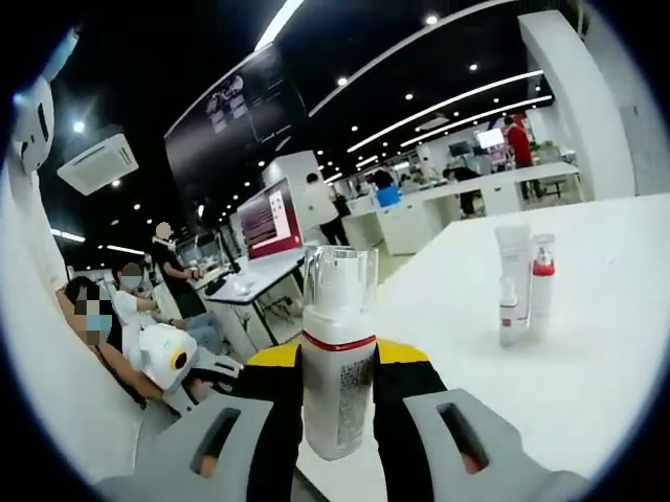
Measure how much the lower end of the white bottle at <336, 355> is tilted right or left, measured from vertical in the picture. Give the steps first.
Ends: lower <330, 459>; upper <340, 246>
Result: 3° left
